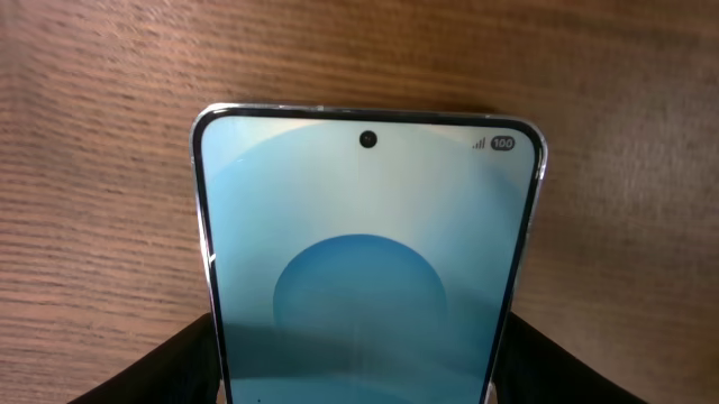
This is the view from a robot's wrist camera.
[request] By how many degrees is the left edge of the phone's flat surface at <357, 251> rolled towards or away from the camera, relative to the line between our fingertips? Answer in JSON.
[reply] {"direction": "none", "degrees": 0}
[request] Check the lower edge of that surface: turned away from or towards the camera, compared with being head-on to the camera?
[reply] Away
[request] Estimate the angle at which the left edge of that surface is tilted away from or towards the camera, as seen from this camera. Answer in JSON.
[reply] {"direction": "none", "degrees": 0}
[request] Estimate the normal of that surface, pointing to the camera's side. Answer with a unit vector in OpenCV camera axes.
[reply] [0.00, 0.33, -0.94]
